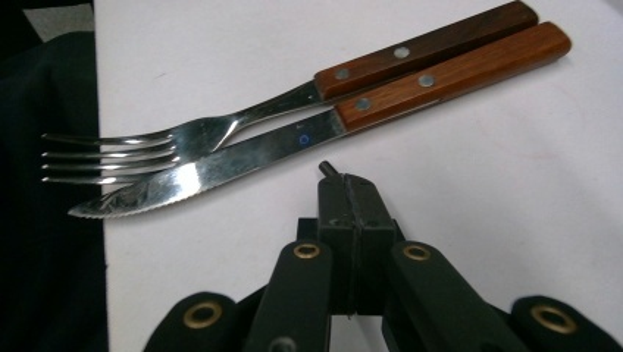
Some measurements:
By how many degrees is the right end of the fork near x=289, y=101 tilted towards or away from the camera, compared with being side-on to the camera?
away by 4 degrees
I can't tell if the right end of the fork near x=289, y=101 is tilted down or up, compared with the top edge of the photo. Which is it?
up
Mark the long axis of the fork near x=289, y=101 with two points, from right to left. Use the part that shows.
x=536, y=9 and x=49, y=192
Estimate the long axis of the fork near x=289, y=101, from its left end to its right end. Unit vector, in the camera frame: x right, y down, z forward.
[0.93, -0.36, 0.02]
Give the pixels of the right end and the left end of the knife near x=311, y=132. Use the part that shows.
x=568, y=34 and x=74, y=222
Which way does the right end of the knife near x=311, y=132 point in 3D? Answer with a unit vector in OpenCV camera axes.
[0.93, -0.36, 0.04]
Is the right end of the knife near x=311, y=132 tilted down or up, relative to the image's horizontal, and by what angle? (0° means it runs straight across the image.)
up by 21 degrees
